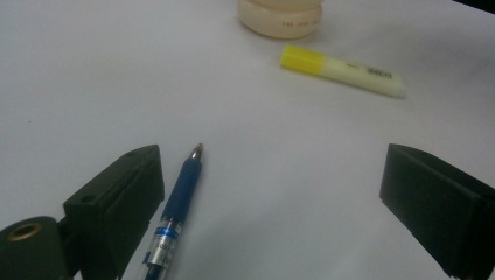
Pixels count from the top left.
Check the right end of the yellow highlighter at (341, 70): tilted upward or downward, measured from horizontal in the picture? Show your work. Ends: right (407, 89); left (282, 54)
Result: down
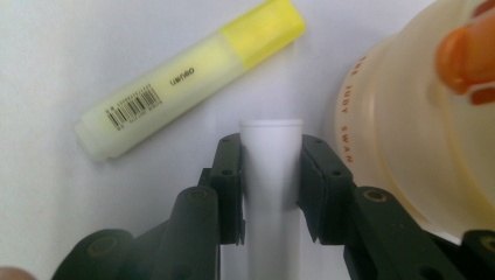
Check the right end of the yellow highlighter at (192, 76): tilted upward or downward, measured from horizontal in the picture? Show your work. Ends: right (298, 9); left (81, 147)
Result: up
